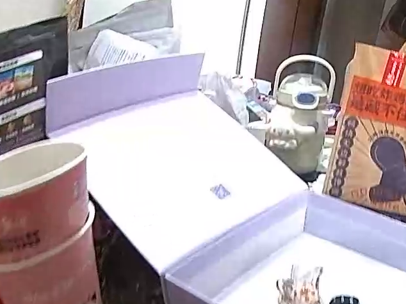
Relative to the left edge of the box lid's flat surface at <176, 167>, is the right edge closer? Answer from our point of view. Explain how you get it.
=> Normal (right, down, forward): x=0.27, y=-0.77, z=-0.58
Result: No.
